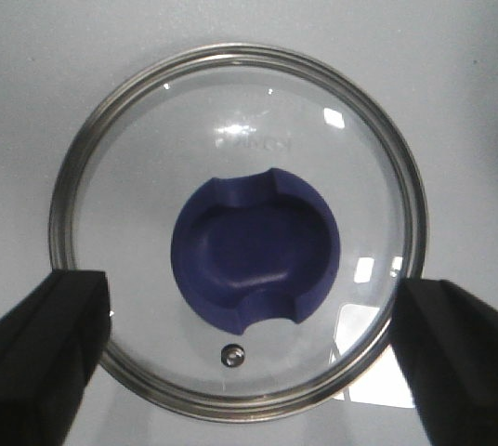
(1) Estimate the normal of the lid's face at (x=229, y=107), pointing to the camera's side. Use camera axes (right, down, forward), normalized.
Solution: (0.09, 0.07, -0.99)
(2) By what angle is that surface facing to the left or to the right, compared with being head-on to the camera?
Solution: right by 3 deg
